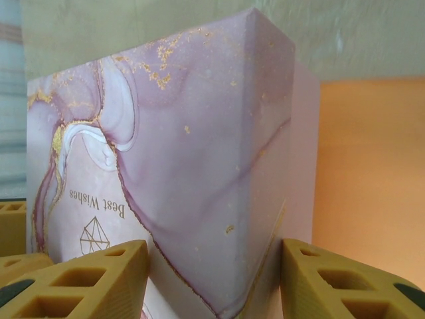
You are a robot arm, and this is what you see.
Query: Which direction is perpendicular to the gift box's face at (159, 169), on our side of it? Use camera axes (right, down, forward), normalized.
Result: (-0.60, 0.03, -0.80)
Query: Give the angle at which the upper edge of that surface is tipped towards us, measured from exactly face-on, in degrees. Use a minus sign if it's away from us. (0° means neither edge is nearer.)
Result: 5
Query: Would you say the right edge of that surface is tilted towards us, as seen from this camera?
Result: yes
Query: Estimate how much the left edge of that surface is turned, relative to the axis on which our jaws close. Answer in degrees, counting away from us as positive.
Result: 37
